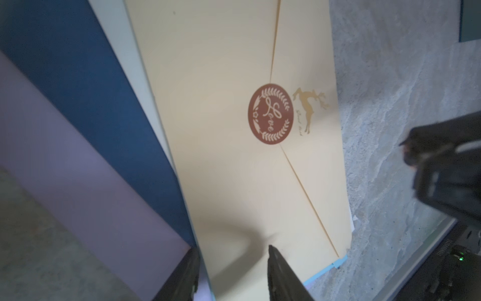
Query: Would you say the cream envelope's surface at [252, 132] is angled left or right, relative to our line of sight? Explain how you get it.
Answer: Normal (right, down, forward): [0.43, 0.10, -0.90]
Result: Right
